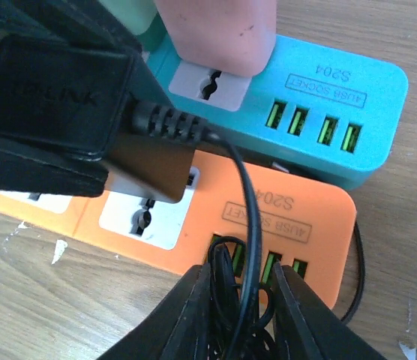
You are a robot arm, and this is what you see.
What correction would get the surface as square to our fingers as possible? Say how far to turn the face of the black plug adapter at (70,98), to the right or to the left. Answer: Turn it 6° right.
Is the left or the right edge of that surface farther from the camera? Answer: Left.
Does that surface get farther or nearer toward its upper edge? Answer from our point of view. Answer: Farther.
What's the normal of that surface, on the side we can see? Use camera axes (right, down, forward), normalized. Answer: x=-0.19, y=-0.22, z=-0.96
